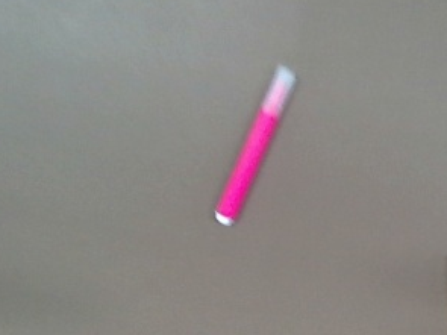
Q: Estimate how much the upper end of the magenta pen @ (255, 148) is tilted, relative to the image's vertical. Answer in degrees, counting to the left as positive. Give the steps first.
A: Ends: upper (289, 69); lower (222, 223)
Result: -24
